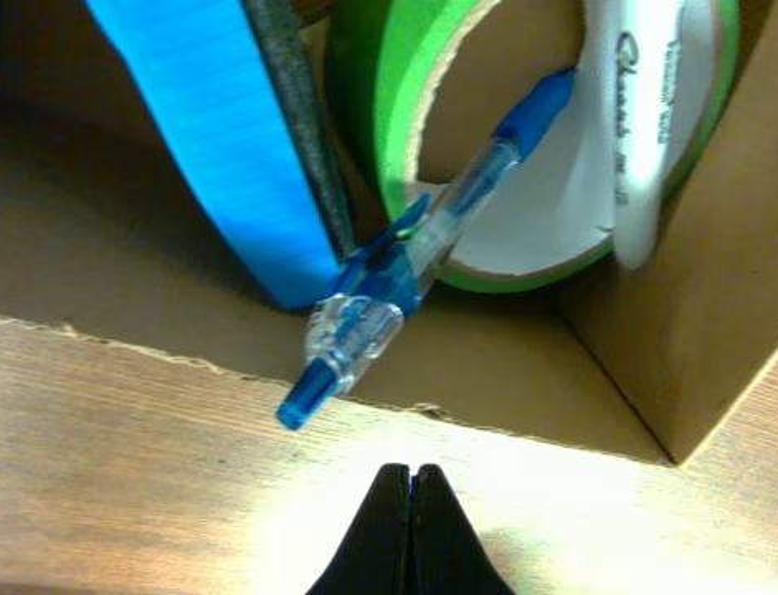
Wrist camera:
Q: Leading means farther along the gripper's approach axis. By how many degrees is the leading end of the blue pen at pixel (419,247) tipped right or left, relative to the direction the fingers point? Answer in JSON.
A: {"direction": "right", "degrees": 32}
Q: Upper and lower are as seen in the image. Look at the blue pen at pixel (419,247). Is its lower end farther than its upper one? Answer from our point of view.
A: Nope.
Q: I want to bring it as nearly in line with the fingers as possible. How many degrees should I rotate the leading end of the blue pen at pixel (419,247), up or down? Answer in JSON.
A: {"turn": "down", "degrees": 21}
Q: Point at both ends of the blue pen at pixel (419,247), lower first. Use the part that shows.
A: (273,415) and (573,70)
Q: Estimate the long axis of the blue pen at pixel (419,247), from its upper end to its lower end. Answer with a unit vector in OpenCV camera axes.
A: [-0.54, 0.63, -0.56]
